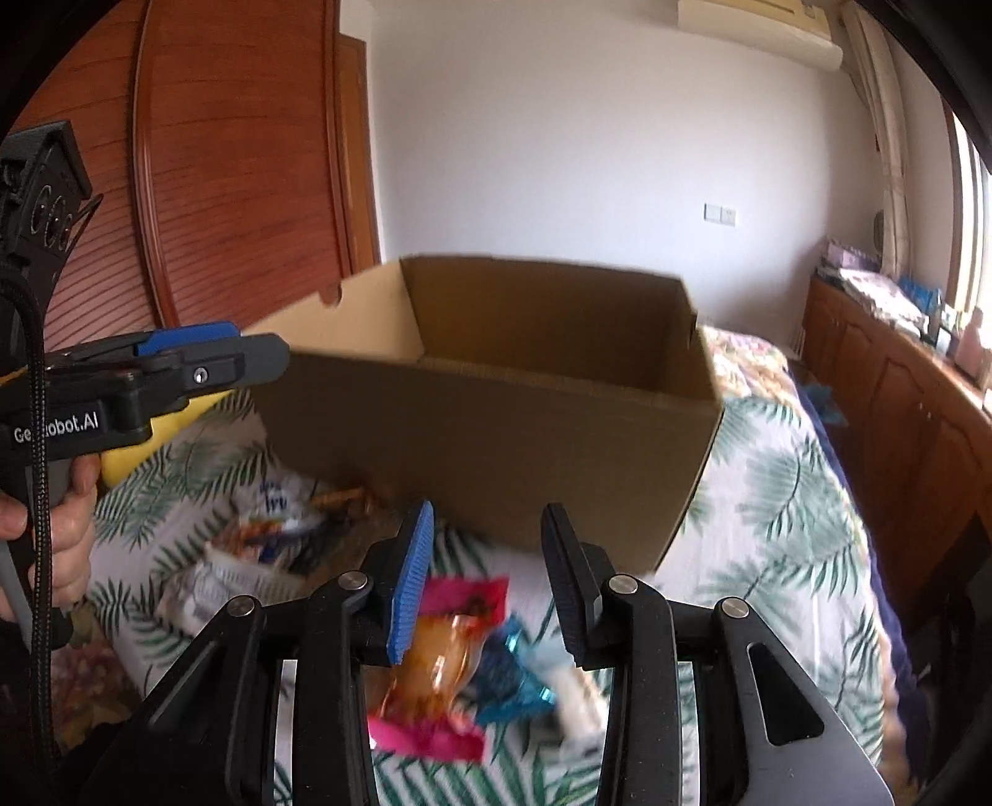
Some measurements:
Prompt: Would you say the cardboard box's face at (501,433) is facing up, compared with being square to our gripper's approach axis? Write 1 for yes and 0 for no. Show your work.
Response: Normal (right, down, forward): x=-0.34, y=0.55, z=-0.76
Fingers: x=-0.03, y=-0.24, z=0.97
Result: 0

